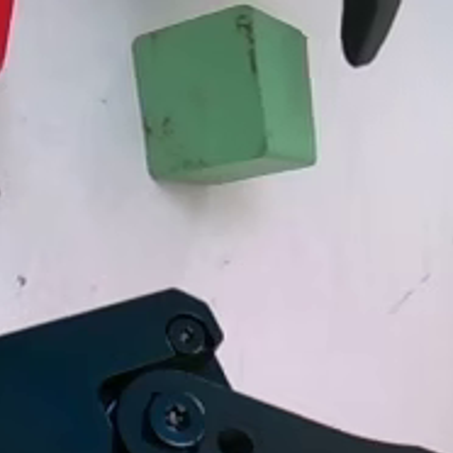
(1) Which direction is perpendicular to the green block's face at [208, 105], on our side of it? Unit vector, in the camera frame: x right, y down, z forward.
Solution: [-0.43, 0.02, -0.90]
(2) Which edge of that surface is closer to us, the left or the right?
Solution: Right.
